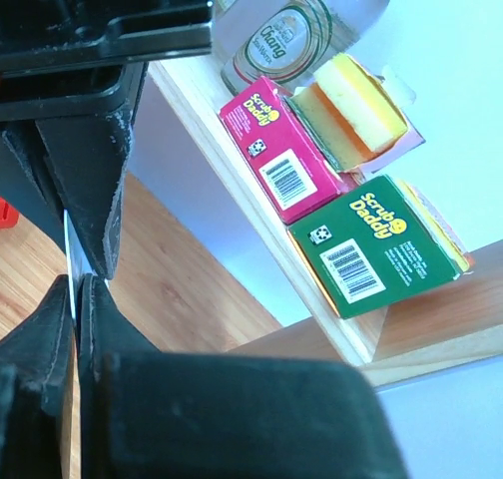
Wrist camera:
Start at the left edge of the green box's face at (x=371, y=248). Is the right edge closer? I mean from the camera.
Yes

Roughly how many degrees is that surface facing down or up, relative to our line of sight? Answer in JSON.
{"direction": "down", "degrees": 1}

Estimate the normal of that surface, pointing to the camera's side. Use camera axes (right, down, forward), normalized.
x=-0.40, y=0.00, z=-0.92

